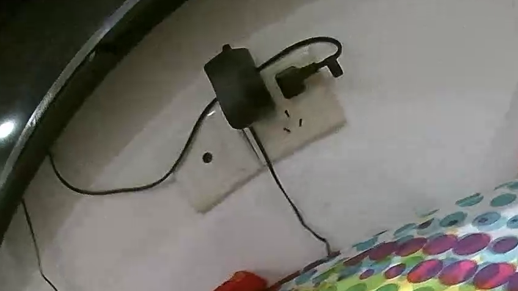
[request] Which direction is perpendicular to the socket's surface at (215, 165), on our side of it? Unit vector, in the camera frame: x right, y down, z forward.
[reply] [-0.30, 0.18, -0.94]
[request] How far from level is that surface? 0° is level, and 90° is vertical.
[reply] 89°
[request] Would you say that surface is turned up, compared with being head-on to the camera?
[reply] nope
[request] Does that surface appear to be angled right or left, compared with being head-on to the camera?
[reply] left
